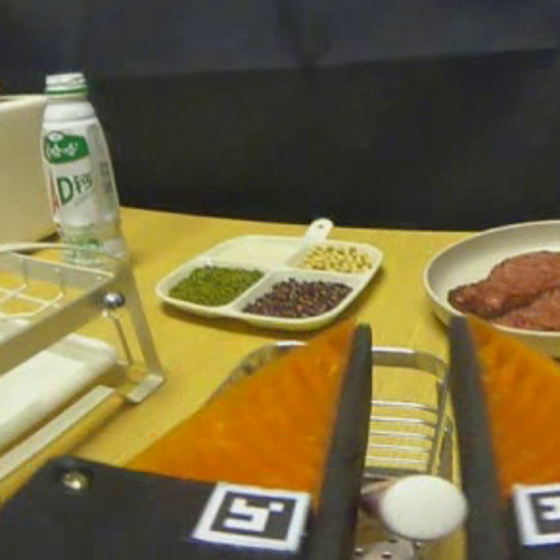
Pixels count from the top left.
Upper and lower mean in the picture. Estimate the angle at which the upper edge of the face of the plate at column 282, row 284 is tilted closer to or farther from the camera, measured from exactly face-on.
62 deg farther
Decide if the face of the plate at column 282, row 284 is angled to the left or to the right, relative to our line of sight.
left
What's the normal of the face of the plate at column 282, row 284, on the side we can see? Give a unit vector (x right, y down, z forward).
x=-0.10, y=-0.88, z=-0.46
